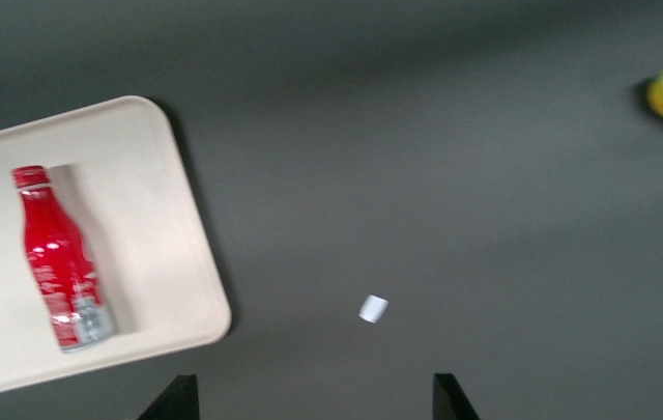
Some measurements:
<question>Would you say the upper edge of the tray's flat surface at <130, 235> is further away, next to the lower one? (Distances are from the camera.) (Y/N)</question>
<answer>N</answer>
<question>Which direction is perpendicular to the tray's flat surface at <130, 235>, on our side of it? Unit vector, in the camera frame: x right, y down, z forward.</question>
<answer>(-0.03, 0.10, -0.99)</answer>
